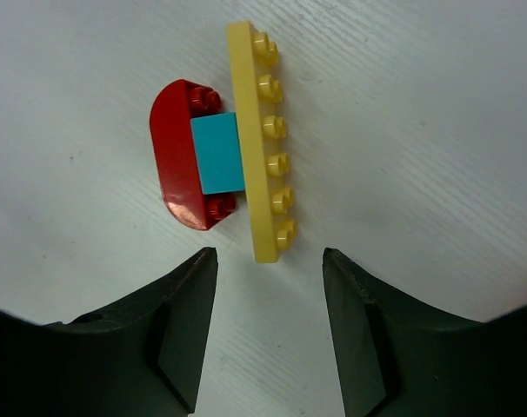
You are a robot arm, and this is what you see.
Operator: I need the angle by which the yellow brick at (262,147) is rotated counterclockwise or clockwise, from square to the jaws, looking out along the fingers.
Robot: Counterclockwise by 8 degrees.
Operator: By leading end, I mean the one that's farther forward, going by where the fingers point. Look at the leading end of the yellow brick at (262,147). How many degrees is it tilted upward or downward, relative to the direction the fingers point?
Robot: Upward by 53 degrees.
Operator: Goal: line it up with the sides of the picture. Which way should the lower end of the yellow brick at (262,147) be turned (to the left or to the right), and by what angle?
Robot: Turn it to the left by 7 degrees.
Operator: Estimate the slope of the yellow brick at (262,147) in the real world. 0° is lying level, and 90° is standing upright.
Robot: 0 degrees.
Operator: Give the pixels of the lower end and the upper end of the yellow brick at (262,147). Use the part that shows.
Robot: (276,261) and (247,21)
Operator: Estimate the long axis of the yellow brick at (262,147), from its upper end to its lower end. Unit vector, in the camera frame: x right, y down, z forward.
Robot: [0.12, 0.97, 0.20]
